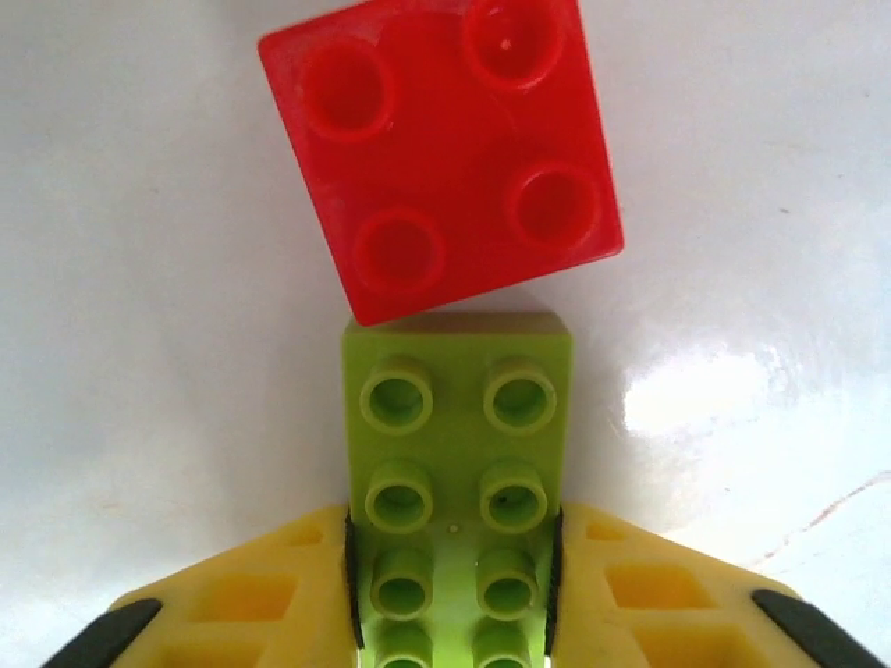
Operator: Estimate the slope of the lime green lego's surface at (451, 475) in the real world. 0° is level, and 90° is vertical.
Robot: 1 deg.
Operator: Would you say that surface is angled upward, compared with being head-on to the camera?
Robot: No.
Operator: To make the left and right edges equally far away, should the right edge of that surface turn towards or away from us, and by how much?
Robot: Turn it towards us by 1 deg.
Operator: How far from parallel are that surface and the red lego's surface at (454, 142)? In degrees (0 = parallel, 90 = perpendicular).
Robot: 2 deg.
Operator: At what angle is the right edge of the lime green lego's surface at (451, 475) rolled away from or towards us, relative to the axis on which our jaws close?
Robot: Away by 1 deg.
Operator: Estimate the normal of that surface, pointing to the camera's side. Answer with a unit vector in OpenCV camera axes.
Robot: (0.00, 0.33, -0.95)
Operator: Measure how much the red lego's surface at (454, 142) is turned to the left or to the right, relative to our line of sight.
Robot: Right by 2 deg.
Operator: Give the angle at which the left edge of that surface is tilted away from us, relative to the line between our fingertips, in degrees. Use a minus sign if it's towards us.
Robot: -2
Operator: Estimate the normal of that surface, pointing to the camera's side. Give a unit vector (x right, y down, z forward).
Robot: (0.03, 0.35, -0.94)
